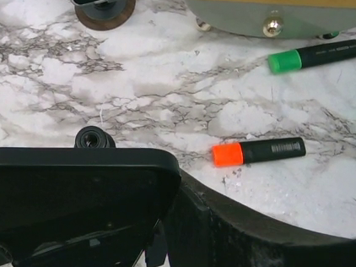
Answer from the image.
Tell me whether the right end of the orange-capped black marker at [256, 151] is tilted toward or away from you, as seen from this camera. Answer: away
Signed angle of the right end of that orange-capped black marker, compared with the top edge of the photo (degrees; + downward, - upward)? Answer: -6
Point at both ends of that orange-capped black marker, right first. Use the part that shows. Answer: [305, 146] and [213, 156]
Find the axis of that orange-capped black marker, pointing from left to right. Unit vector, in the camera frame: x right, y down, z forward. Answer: (0.99, -0.12, 0.11)
